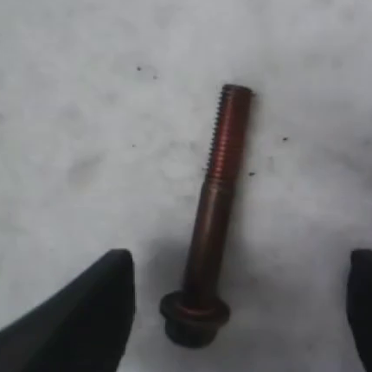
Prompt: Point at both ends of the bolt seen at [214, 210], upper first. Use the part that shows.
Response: [241, 86] and [185, 346]

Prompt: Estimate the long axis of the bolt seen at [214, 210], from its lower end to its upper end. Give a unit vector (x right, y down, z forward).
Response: [0.20, -0.97, -0.15]

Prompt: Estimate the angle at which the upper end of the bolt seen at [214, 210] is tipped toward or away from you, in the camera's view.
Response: toward me by 12 deg

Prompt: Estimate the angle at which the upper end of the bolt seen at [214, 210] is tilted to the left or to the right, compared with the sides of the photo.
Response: to the right by 12 deg

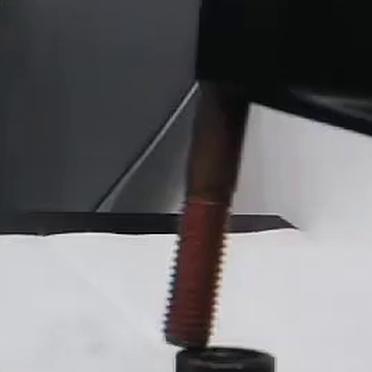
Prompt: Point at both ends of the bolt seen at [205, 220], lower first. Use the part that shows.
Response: [185, 347] and [226, 88]

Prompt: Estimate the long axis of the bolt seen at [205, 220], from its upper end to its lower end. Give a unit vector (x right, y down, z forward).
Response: [-0.15, 0.98, 0.09]

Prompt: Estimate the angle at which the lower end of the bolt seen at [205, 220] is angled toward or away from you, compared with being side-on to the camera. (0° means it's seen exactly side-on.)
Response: away from me by 8 deg

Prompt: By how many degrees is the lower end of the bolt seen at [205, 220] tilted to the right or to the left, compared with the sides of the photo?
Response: to the left by 9 deg

